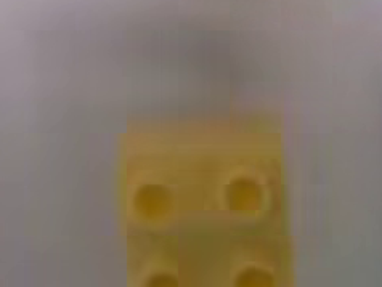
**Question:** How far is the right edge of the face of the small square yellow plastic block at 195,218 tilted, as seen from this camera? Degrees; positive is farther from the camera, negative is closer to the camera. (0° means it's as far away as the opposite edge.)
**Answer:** -2

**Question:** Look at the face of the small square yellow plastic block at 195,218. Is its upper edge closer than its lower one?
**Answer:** yes

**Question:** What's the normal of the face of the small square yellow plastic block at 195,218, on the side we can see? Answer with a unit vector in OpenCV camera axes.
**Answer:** [-0.03, 0.22, -0.98]

